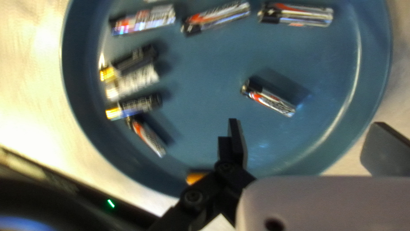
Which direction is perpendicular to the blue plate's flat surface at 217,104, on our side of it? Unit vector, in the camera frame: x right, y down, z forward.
x=-0.02, y=0.50, z=-0.87
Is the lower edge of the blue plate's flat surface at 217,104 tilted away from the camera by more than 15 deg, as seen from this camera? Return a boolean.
true
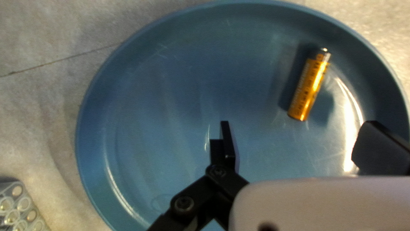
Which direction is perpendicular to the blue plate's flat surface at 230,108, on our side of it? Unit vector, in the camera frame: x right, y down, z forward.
x=-0.08, y=0.37, z=-0.93
